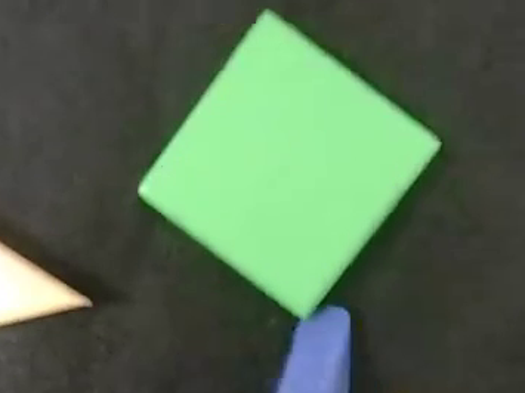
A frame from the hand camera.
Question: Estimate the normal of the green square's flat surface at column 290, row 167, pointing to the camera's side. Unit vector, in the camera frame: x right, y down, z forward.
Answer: [0.05, -0.10, -0.99]

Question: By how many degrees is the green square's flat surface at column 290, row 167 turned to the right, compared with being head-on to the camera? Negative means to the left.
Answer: 5

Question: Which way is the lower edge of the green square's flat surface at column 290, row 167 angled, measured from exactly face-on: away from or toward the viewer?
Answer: Toward

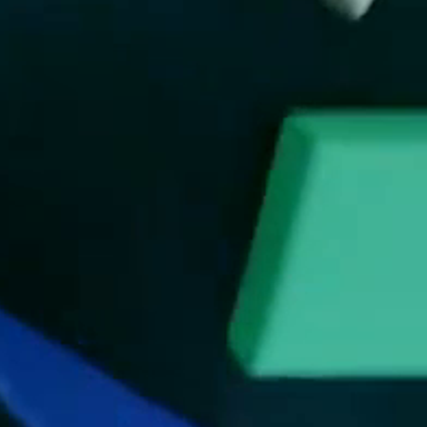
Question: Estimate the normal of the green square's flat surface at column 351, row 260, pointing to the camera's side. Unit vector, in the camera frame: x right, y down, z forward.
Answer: [0.40, 0.51, -0.76]

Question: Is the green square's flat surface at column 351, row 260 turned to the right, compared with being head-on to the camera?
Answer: Yes

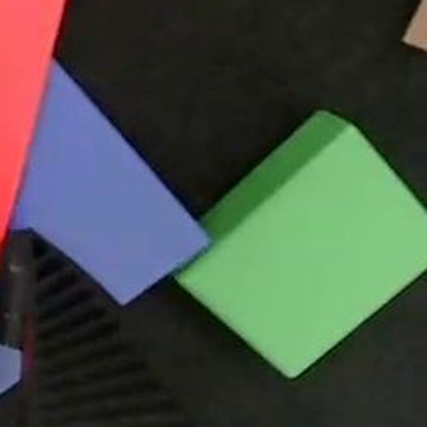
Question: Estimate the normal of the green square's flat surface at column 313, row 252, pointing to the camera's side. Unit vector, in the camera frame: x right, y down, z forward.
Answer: [0.49, 0.45, -0.75]

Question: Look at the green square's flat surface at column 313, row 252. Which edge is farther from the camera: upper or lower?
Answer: The lower edge

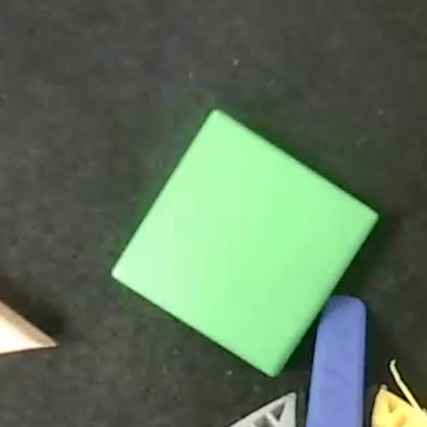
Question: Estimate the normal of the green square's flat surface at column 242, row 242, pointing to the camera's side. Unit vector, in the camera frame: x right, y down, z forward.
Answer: [-0.16, -0.12, -0.98]

